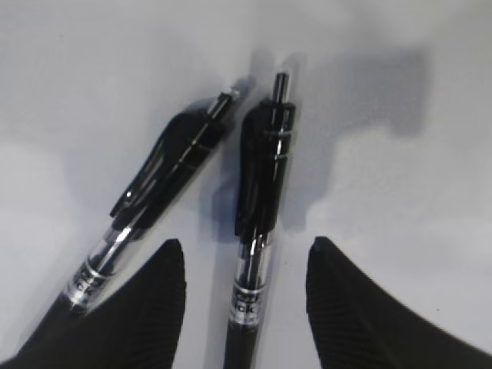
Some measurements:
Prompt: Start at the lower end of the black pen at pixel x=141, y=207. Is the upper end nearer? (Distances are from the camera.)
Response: yes

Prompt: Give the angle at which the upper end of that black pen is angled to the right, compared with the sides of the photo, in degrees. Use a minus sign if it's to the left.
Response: 35

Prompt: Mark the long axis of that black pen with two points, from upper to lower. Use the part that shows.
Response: x=226, y=85 and x=36, y=357

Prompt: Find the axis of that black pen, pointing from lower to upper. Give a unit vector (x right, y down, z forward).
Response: [0.59, -0.76, -0.29]

